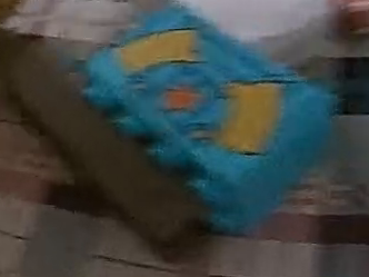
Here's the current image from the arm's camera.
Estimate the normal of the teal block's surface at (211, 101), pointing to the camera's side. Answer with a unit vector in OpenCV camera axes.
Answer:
x=-0.15, y=-0.55, z=-0.82
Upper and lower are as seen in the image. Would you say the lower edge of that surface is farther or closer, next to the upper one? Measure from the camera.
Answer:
Closer.
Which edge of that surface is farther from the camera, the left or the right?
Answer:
Left.
